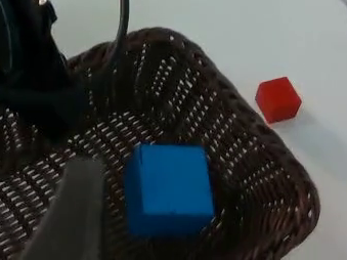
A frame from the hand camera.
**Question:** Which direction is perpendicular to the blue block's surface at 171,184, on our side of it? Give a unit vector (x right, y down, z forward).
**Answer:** [0.18, -0.44, -0.88]

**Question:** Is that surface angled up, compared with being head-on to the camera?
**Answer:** Yep.

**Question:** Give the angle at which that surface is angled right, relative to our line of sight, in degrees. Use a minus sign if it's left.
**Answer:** 11

